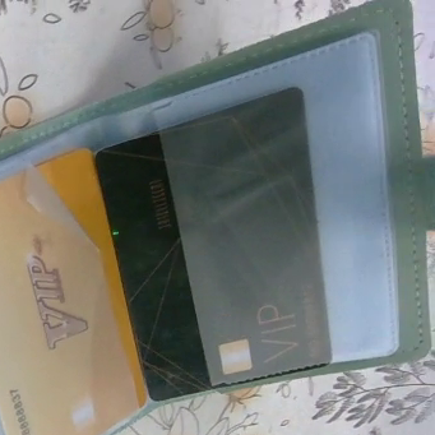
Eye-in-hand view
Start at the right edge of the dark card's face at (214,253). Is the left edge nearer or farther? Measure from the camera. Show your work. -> Normal (right, down, forward): [0.23, 0.17, -0.96]
Result: Nearer
